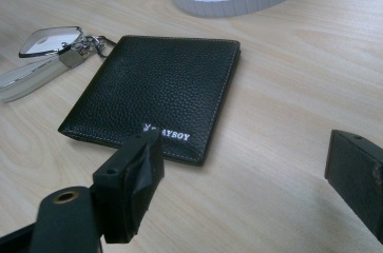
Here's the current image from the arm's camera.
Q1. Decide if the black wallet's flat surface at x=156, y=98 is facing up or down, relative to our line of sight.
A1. up

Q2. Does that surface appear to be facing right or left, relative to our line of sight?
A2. left

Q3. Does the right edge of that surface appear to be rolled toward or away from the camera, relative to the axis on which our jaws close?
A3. toward

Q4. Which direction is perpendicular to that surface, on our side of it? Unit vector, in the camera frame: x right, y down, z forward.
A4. x=-0.31, y=-0.47, z=-0.82

